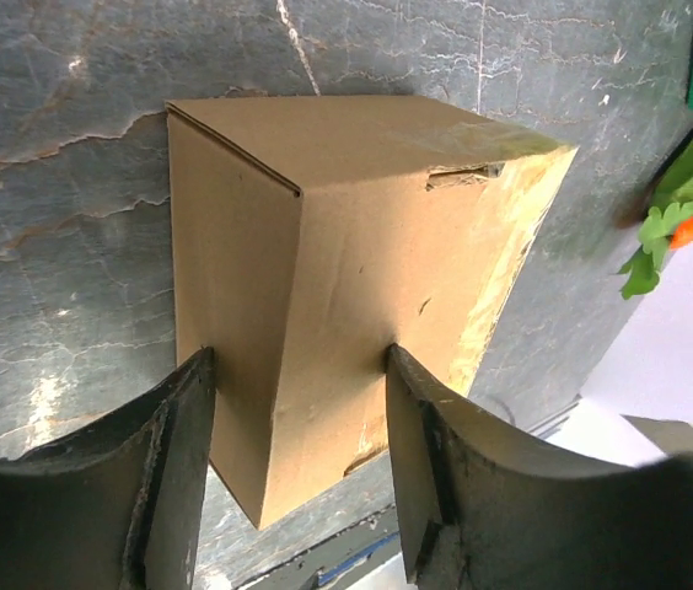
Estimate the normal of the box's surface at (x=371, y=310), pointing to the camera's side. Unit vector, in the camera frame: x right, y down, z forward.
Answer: (0.65, 0.50, -0.57)
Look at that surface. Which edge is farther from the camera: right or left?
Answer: the right edge
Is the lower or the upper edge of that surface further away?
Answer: the lower edge
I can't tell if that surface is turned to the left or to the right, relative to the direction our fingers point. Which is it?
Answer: right
